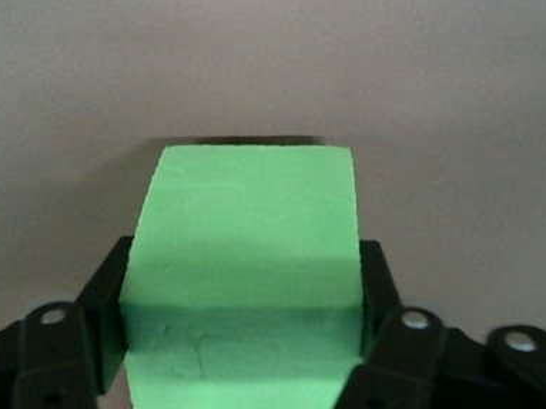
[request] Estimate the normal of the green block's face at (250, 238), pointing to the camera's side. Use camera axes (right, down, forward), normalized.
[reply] (0.00, -0.66, -0.75)
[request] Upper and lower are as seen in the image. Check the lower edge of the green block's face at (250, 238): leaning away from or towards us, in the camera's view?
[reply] towards
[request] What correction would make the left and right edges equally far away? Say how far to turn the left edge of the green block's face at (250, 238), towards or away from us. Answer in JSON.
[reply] {"turn": "towards", "degrees": 2}
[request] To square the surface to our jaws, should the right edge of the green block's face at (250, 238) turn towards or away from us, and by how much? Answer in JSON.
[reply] {"turn": "towards", "degrees": 2}
